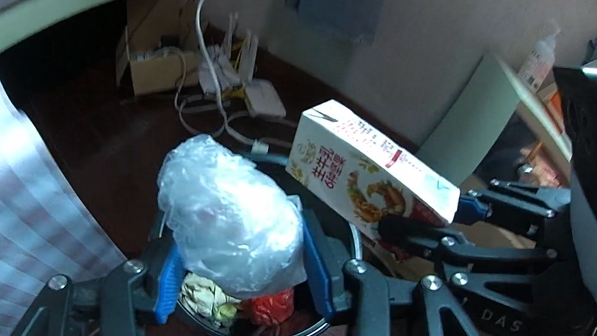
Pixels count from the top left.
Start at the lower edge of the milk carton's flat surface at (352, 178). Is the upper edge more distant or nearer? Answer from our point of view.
nearer

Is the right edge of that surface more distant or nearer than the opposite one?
nearer

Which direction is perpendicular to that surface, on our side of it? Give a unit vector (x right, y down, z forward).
(-0.61, 0.44, -0.66)

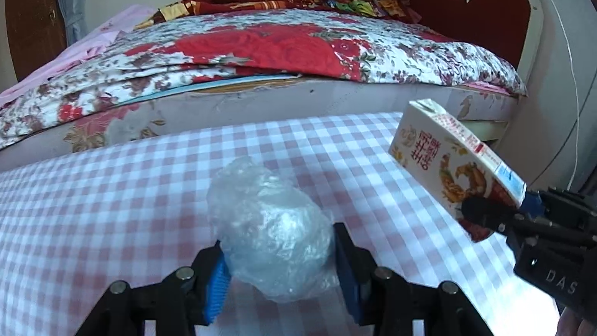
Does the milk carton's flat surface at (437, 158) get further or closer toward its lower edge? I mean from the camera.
further

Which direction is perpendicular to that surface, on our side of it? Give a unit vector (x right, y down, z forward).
(-0.83, 0.31, -0.46)

